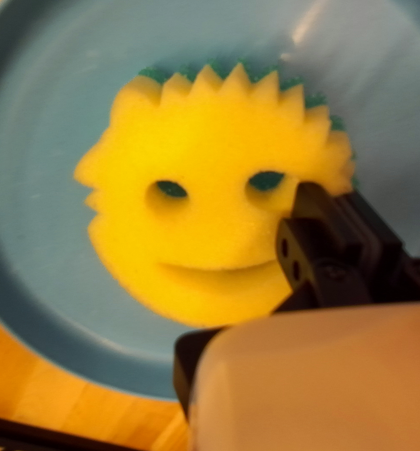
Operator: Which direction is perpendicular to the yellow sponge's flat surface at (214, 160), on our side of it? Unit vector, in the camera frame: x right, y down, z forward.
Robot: (0.02, 0.48, -0.88)
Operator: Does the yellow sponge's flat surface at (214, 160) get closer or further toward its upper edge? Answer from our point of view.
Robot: closer
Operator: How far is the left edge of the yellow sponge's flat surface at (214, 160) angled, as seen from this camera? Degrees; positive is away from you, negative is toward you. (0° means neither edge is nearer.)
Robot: -2
